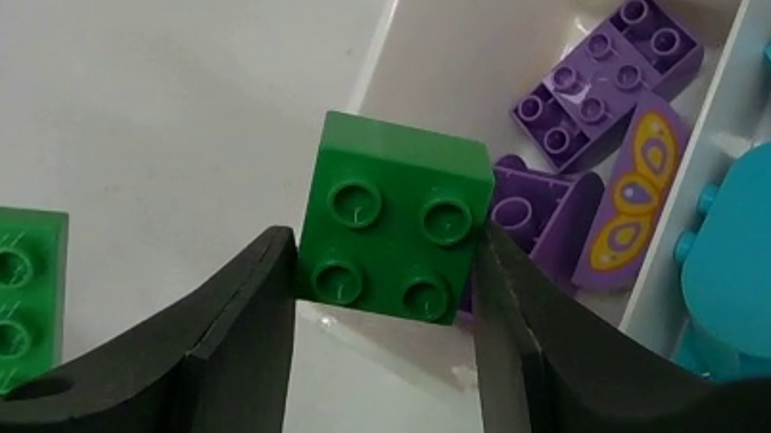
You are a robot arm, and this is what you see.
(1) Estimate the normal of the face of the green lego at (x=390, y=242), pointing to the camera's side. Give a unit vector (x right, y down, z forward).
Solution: x=-0.02, y=0.37, z=-0.93
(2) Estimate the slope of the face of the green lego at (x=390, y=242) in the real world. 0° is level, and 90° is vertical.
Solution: 44 degrees.
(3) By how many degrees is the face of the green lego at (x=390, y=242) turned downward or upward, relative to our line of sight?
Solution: 24 degrees downward.
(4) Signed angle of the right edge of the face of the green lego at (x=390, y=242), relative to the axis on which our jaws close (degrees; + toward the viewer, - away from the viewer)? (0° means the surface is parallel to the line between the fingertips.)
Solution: -1
